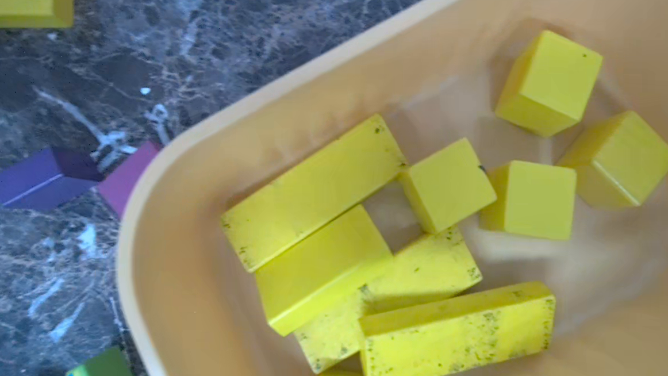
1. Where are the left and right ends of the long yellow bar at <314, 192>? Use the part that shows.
<232, 247> and <394, 138>
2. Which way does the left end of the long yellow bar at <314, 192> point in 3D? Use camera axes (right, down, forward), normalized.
[-0.85, 0.53, -0.04]
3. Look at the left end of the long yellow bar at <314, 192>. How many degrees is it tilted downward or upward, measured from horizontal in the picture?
down by 34°
